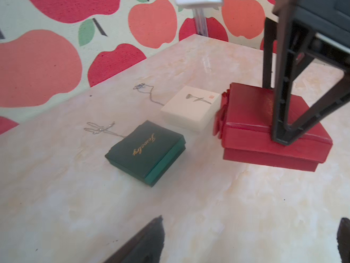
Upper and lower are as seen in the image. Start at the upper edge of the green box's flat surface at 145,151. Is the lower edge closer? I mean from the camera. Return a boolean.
True
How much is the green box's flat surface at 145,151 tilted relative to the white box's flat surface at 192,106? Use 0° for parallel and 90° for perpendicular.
1 deg
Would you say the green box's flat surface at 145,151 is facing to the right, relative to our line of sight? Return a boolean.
False
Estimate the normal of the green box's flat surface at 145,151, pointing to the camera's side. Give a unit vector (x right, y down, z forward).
[-0.28, -0.68, -0.68]
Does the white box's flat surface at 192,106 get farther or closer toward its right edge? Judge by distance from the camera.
Closer
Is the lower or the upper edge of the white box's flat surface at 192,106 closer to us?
Lower
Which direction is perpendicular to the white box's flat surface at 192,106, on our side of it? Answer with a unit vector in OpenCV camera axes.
[-0.27, -0.68, -0.68]
